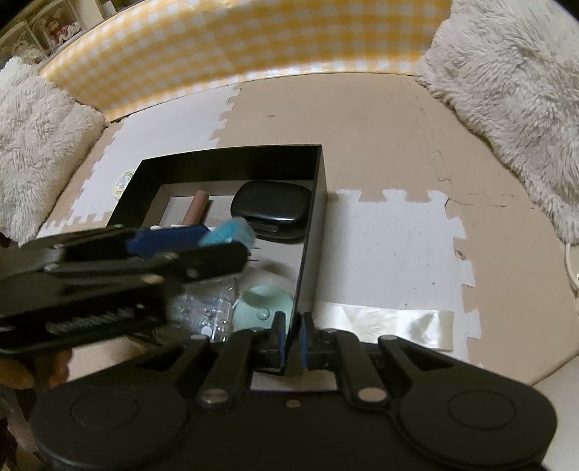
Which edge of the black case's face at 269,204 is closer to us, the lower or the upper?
Lower
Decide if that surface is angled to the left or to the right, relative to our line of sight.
Left
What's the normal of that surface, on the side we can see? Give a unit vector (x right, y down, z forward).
x=-0.20, y=-0.44, z=-0.87
